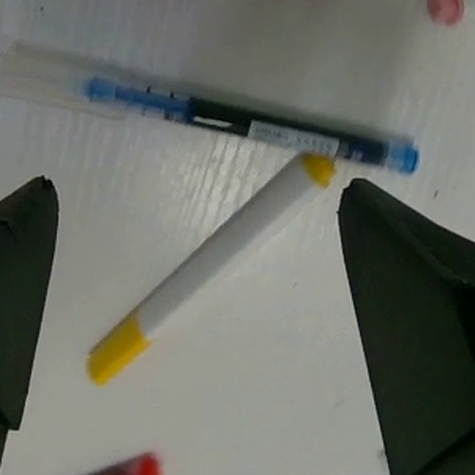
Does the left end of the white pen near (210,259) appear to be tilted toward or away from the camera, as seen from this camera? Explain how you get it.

Ends: left (87,375); right (325,151)
Axis, right to left (right, down, forward): (-0.69, 0.64, 0.34)
Result: Away from the camera

